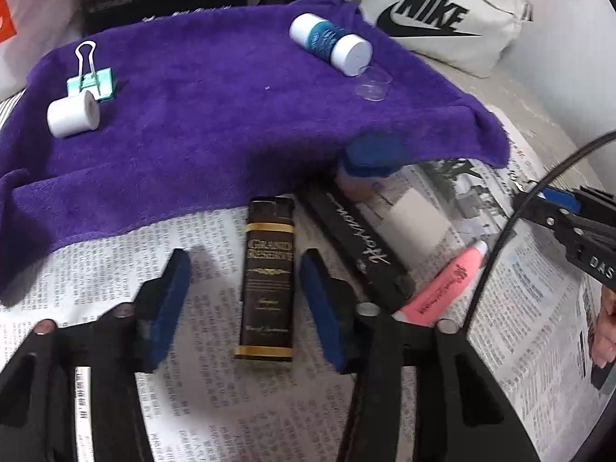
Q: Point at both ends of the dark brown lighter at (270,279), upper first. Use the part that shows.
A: (272,196) and (266,361)
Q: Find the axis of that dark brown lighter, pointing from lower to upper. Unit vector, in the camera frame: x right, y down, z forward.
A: x=-0.04, y=-0.90, z=0.43
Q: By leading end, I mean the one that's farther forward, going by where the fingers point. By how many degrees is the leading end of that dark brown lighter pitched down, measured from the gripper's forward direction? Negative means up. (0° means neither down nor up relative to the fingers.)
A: -40
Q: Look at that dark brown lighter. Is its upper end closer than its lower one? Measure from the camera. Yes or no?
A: No.
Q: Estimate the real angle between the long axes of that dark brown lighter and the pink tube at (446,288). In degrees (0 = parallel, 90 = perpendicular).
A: 61 degrees.
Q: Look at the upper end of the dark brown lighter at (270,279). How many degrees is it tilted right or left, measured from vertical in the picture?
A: 2 degrees right.
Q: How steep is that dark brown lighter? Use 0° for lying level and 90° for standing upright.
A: 2 degrees.
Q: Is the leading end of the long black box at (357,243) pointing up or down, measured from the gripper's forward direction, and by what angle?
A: 35 degrees up.
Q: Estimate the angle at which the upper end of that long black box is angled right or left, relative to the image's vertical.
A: 36 degrees left.
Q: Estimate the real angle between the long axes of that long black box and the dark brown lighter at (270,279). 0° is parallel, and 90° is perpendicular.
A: 30 degrees.
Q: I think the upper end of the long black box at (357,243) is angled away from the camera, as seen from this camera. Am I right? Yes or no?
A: Yes.
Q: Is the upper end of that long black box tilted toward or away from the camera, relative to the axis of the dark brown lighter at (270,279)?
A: Toward the camera.
